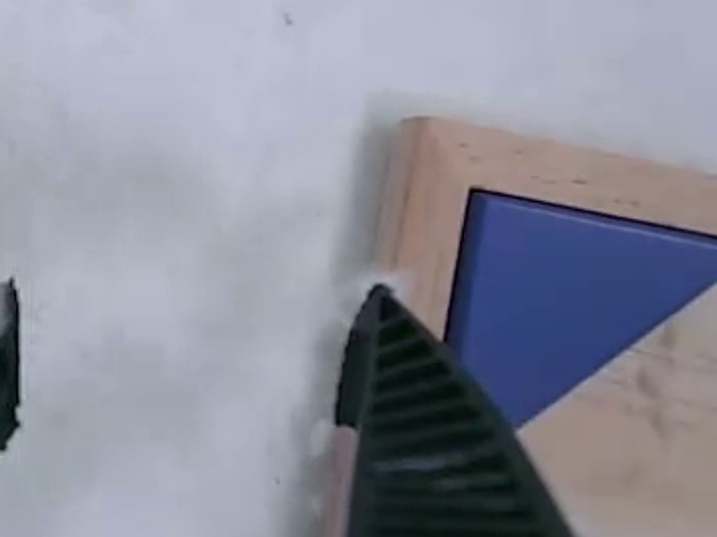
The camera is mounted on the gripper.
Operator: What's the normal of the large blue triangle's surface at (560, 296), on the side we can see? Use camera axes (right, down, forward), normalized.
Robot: [0.39, 0.18, -0.90]
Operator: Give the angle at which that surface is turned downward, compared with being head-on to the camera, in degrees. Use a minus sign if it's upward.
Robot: 14
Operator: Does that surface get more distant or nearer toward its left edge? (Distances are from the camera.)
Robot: nearer
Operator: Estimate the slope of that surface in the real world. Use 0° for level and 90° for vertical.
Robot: 3°
